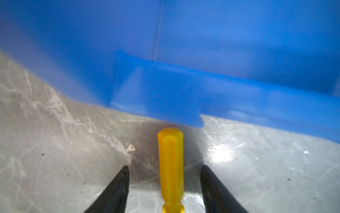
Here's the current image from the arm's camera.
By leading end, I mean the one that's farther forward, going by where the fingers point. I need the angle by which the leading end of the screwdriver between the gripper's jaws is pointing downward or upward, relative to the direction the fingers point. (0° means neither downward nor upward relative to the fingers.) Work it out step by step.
Ends: upper (169, 127); lower (172, 212)
Axis, lower to upper (right, down, forward): (-0.03, -0.98, -0.19)
Fingers: (-0.04, -0.46, 0.89)
Result: 73 degrees upward
